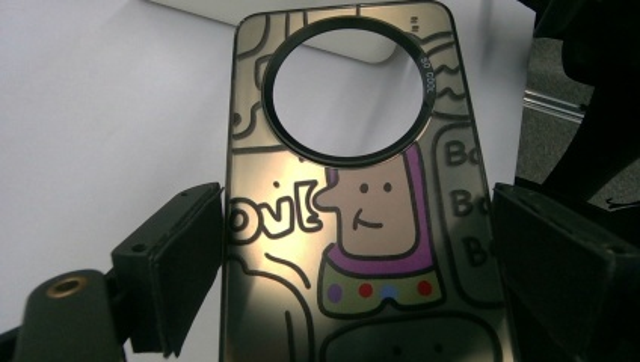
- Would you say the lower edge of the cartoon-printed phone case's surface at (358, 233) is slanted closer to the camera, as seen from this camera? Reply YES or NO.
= YES
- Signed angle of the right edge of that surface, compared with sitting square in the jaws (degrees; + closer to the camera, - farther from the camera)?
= 3
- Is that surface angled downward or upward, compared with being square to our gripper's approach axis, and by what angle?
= 36 degrees upward
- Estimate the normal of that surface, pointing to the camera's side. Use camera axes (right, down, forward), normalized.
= x=-0.06, y=-0.32, z=-0.94
